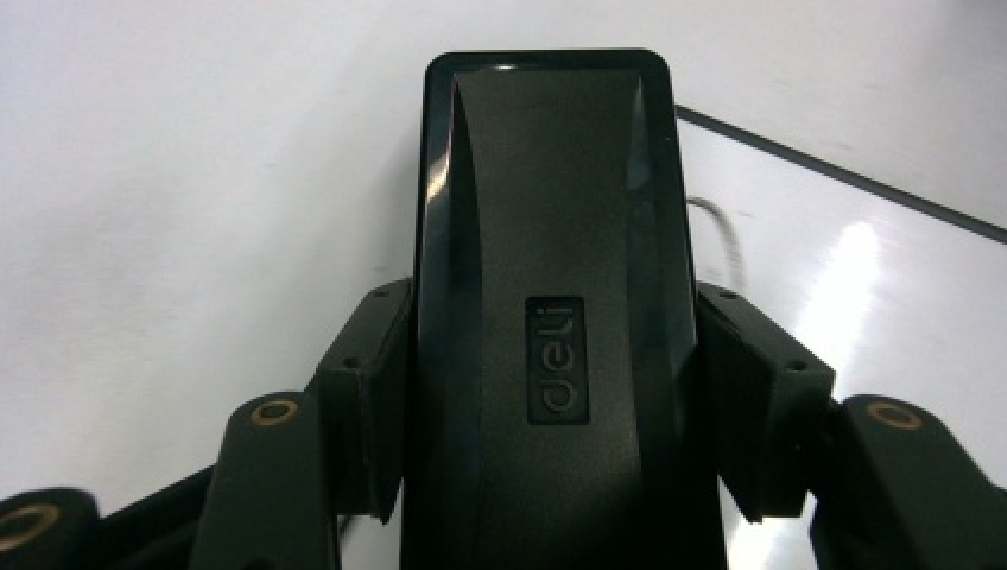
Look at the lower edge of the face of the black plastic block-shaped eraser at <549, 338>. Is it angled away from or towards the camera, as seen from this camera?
Towards the camera.
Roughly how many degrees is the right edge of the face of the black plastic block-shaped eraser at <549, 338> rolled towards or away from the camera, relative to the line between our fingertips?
0 degrees.
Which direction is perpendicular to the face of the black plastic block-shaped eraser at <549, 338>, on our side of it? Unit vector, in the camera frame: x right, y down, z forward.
[0.00, -0.27, -0.96]
